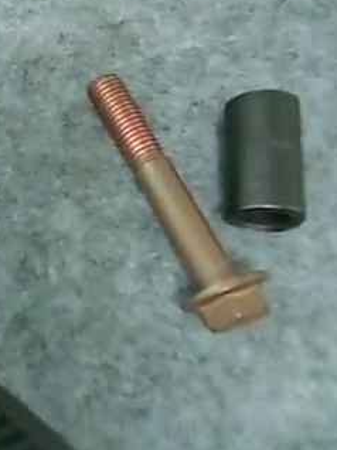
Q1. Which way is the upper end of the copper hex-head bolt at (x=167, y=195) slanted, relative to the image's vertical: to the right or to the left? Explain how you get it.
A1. Ends: upper (x=101, y=76); lower (x=239, y=324)
Result: to the left

